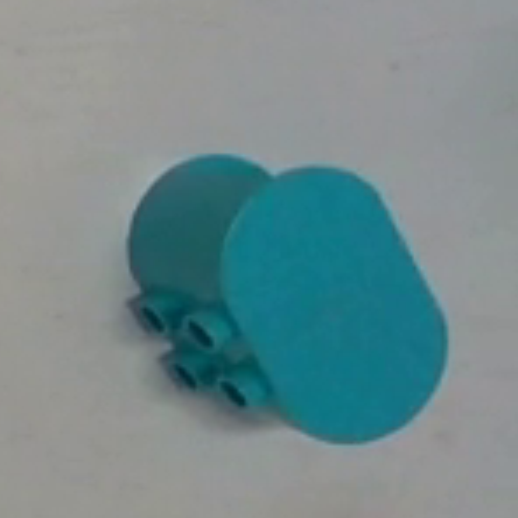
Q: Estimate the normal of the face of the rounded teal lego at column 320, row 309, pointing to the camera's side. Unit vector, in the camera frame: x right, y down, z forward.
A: [0.59, 0.16, -0.79]
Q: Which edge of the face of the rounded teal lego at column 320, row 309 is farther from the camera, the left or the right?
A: right
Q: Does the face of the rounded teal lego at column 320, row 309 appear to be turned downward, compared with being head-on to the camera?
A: yes
